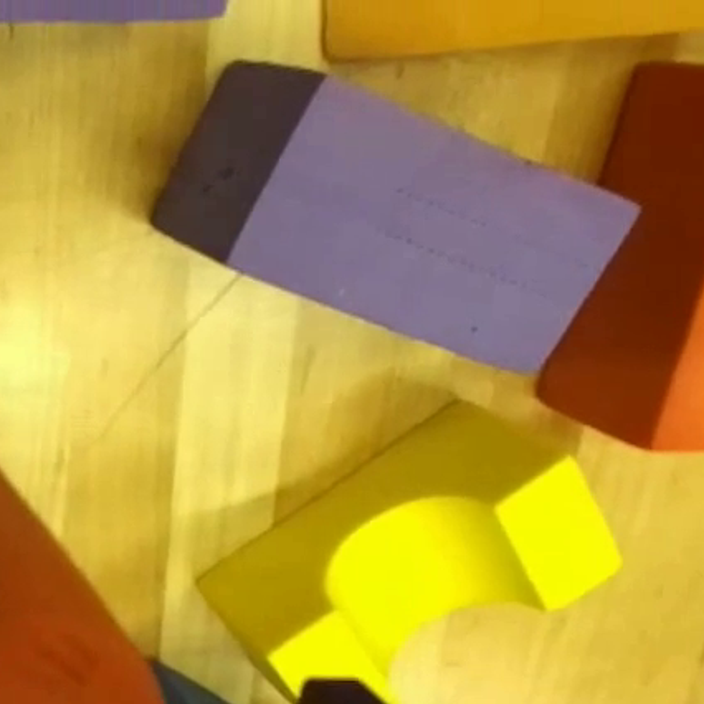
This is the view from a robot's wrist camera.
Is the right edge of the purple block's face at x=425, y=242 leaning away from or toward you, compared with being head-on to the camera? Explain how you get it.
Normal (right, down, forward): [0.49, 0.30, -0.82]
Result: away

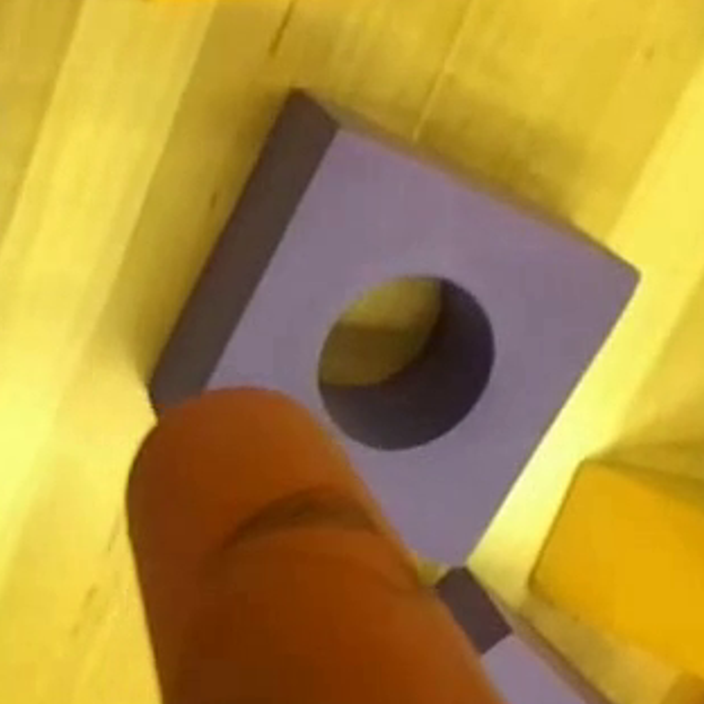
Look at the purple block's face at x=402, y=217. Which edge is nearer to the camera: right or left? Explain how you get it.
Normal (right, down, forward): [0.25, 0.35, -0.90]
Result: left

